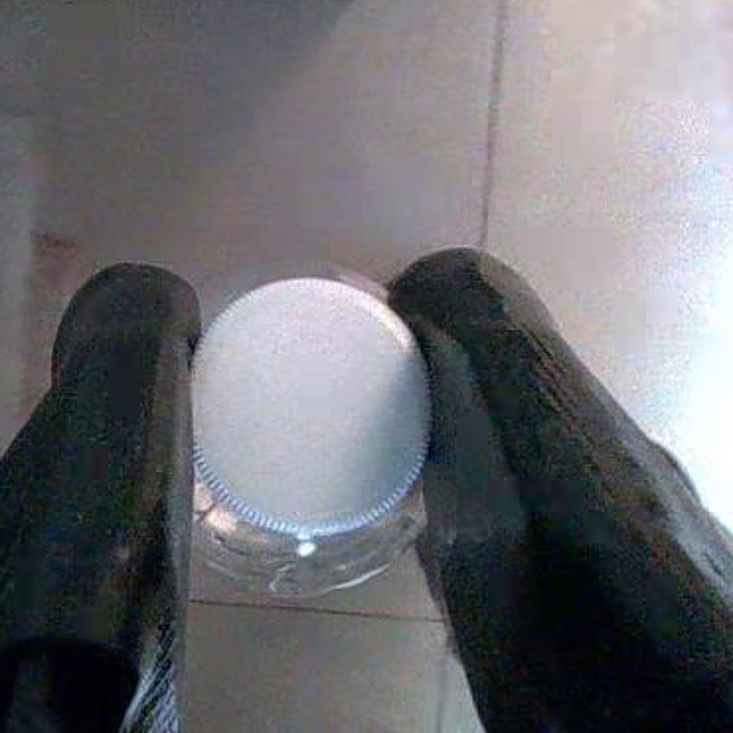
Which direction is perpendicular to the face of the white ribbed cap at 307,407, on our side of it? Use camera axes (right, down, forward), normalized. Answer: x=0.05, y=0.11, z=-0.99
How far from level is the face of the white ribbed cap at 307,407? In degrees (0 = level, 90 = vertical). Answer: 8°
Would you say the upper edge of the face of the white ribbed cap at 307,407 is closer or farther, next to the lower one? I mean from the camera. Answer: Closer
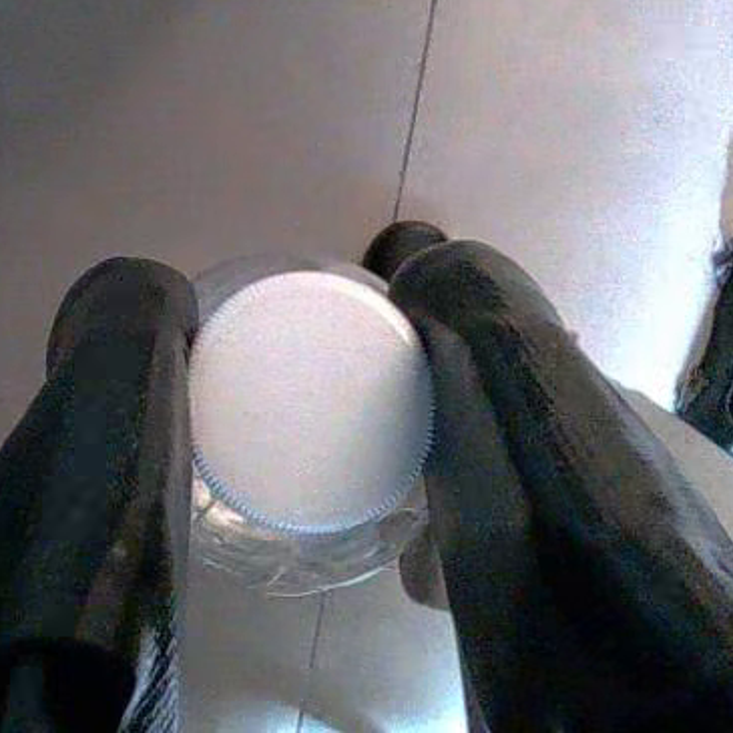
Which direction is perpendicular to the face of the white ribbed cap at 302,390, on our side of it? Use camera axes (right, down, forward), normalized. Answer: x=-0.05, y=0.16, z=-0.99
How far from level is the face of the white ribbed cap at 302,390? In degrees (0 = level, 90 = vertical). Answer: 11°
